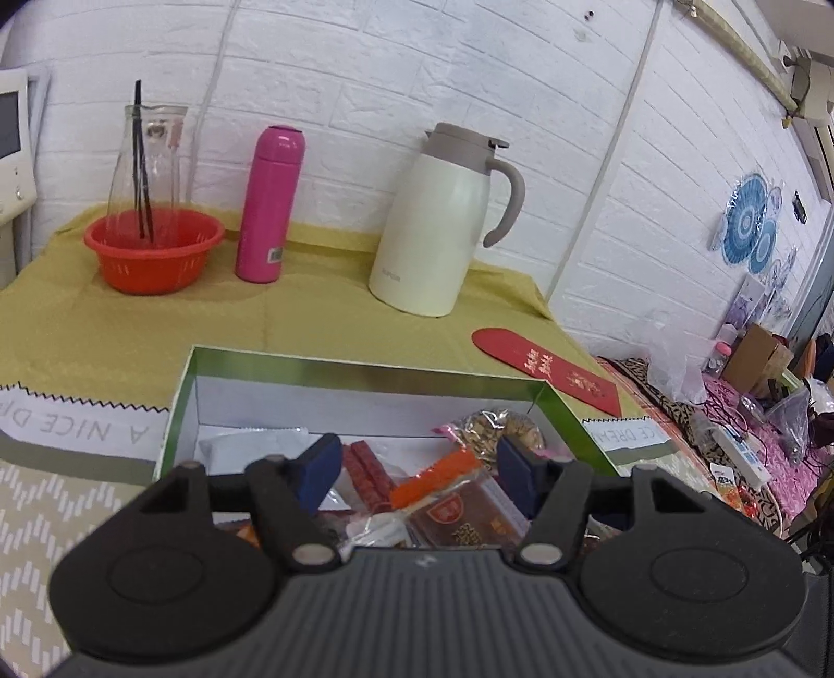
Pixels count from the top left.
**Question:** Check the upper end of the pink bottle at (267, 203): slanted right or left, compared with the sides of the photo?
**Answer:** right

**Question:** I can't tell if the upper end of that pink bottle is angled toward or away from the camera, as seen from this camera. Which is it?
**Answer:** toward the camera

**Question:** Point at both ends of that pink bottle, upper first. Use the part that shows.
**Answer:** (282, 125) and (257, 282)

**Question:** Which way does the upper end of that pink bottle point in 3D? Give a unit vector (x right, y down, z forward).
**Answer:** [0.25, -0.86, -0.44]

